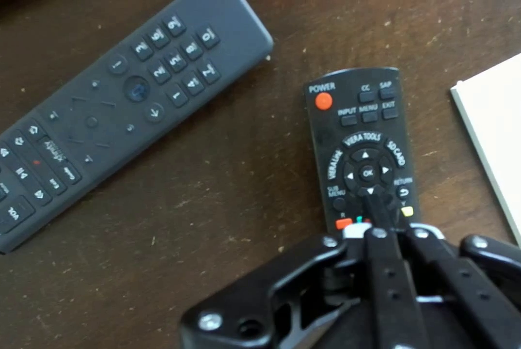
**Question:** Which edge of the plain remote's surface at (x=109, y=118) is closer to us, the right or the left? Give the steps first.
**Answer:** Normal (right, down, forward): [-0.11, 0.10, -0.99]
Result: right

